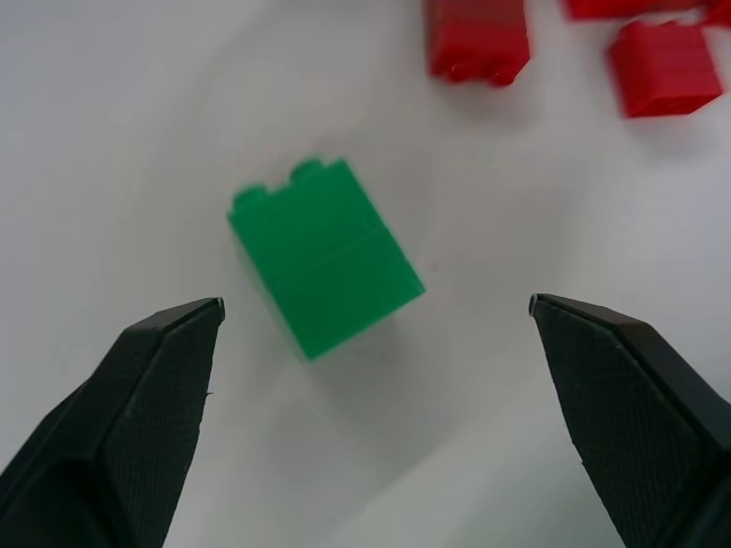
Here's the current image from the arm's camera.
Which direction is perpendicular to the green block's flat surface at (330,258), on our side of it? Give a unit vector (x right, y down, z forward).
x=0.12, y=-0.21, z=-0.97
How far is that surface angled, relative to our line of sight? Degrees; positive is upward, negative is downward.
14
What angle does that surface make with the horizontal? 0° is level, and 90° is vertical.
4°
